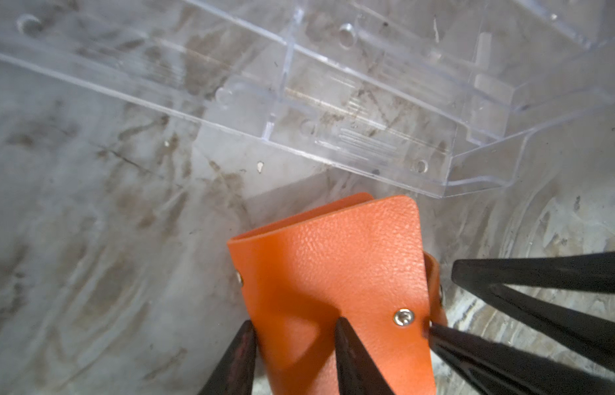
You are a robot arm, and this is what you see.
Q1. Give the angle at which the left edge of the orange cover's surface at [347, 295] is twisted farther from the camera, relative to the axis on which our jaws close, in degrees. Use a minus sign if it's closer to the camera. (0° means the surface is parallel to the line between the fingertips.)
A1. -8

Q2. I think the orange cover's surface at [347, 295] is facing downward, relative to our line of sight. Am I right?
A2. Yep

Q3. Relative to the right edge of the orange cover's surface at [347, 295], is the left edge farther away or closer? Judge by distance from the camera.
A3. Closer

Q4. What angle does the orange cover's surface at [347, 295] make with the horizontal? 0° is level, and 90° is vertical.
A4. 8°

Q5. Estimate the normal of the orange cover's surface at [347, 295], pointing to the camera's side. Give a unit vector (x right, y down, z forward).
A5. (0.21, 0.12, -0.97)

